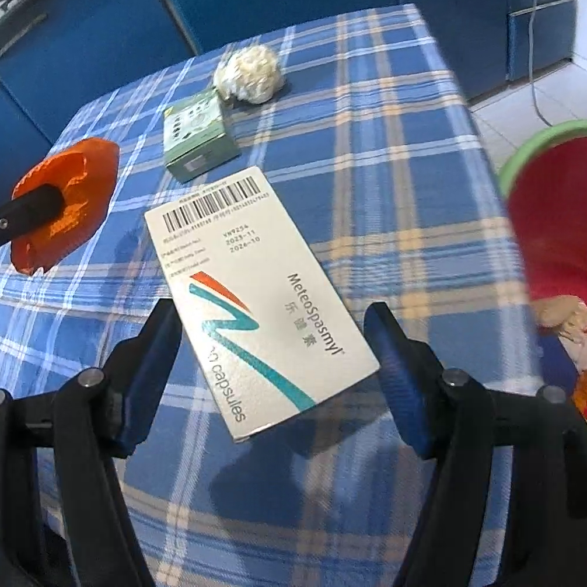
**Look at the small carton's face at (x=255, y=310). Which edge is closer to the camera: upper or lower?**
lower

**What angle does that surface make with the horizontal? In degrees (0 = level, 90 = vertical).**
19°

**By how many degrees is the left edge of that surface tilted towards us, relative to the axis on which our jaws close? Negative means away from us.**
-5

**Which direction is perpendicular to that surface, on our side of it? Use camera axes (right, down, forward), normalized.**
(-0.03, -0.32, -0.95)

